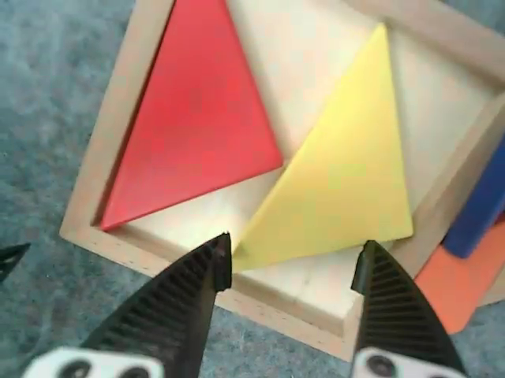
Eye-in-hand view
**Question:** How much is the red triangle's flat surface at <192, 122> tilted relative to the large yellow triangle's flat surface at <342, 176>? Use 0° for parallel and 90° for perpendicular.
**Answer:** 1°

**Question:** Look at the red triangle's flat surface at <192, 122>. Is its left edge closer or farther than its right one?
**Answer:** farther

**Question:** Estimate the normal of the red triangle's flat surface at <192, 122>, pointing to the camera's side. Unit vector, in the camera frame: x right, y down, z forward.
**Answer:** (-0.08, 0.26, -0.96)

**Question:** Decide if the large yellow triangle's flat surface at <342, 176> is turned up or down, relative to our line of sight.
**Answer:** down

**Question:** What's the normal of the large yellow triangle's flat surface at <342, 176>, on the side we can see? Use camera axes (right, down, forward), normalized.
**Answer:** (-0.06, 0.27, -0.96)

